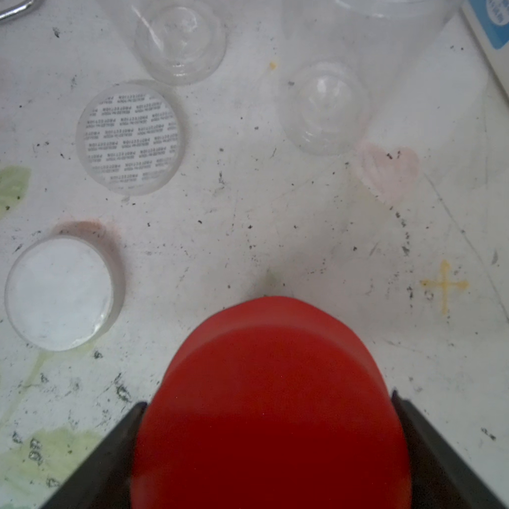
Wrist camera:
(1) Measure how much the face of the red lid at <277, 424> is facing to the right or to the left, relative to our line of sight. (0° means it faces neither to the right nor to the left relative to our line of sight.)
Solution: Right by 4°.
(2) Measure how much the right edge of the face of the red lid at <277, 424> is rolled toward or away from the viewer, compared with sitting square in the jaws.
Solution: Away by 4°.
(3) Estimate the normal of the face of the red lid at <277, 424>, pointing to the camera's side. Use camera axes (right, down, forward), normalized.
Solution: [0.01, -0.26, -0.97]
